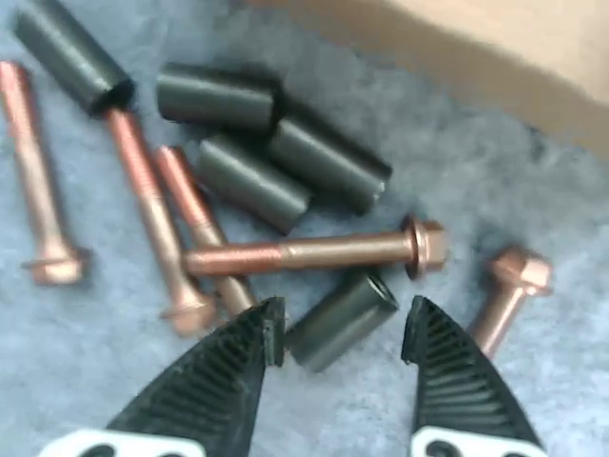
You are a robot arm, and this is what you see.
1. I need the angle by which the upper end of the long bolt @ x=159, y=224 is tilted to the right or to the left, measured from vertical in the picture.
19° to the left
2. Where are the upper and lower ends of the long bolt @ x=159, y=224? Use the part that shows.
x=119, y=107 and x=196, y=333
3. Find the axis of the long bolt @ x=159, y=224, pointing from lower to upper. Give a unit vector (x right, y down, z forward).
(-0.31, -0.95, -0.04)
